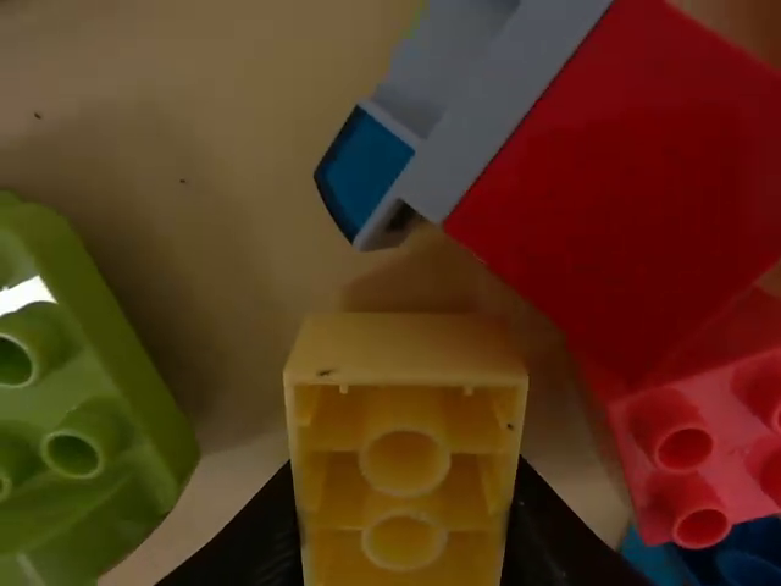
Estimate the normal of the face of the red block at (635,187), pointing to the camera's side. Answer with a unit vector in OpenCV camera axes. x=-0.28, y=0.18, z=-0.94
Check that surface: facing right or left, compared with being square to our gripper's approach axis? left
